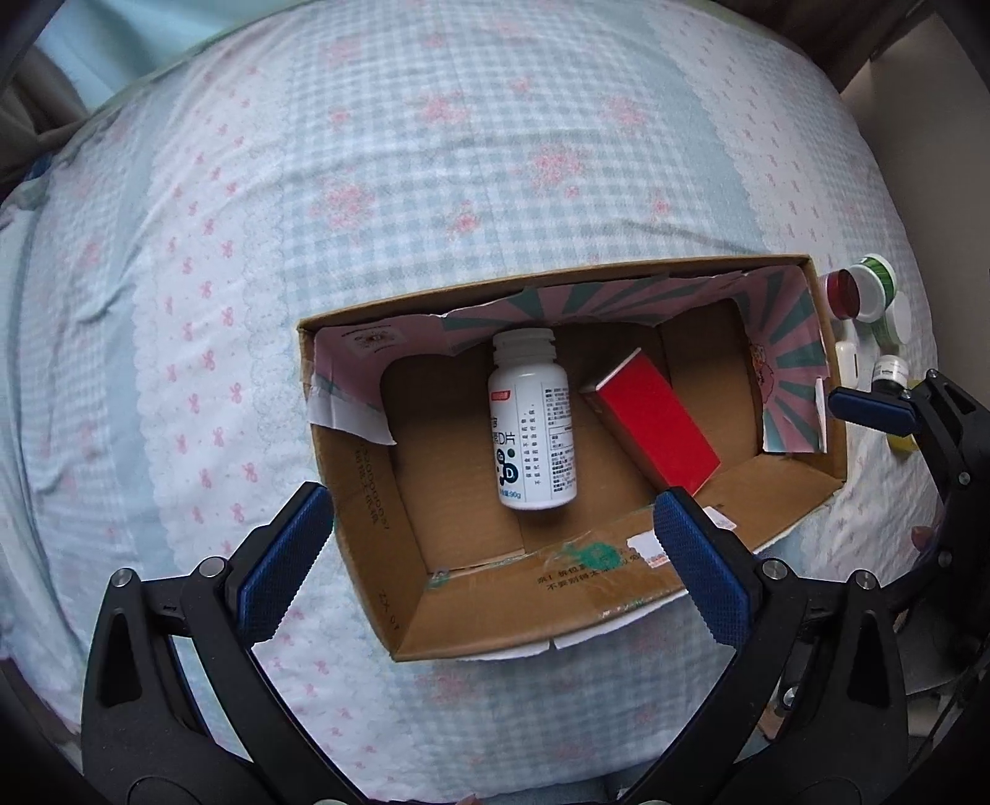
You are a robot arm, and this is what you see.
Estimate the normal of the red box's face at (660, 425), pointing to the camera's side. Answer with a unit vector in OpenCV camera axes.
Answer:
(0.07, 0.00, -1.00)
